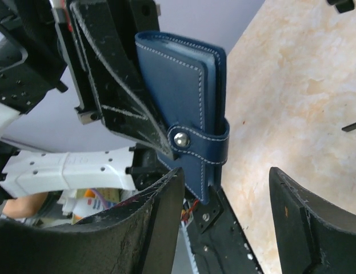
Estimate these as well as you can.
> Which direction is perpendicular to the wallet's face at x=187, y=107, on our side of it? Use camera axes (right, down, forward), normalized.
[-0.80, 0.35, -0.48]
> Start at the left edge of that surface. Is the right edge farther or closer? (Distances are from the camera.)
closer
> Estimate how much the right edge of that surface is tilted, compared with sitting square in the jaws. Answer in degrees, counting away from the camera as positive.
-43
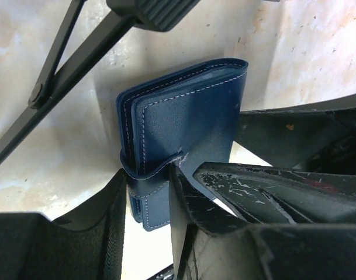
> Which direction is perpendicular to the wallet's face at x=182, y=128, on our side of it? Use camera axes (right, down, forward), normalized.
[0.58, 0.47, -0.67]
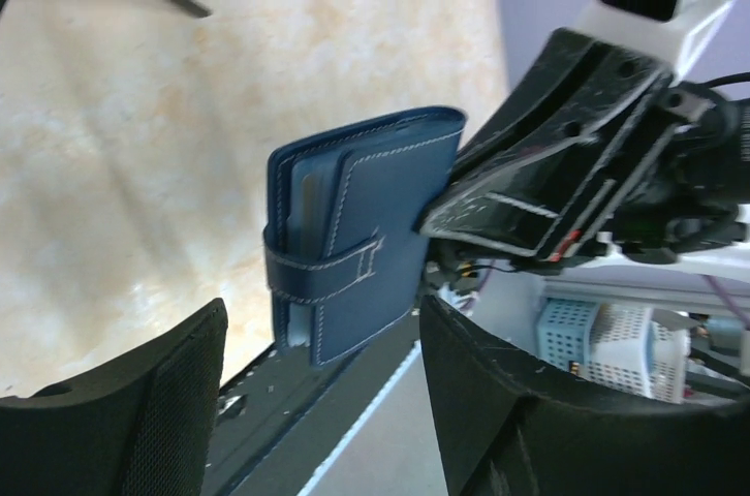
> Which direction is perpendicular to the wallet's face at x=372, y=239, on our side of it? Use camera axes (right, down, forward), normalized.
[0.67, 0.50, -0.55]
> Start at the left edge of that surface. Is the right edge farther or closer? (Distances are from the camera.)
farther
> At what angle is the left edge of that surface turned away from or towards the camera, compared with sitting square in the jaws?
37° towards the camera
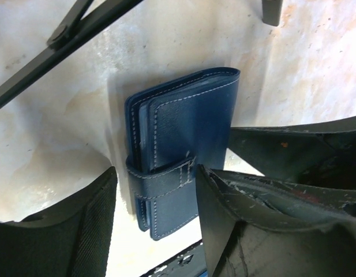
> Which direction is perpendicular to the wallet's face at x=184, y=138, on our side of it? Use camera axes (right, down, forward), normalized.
[0.64, 0.40, -0.66]
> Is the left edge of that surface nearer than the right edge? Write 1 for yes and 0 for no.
1
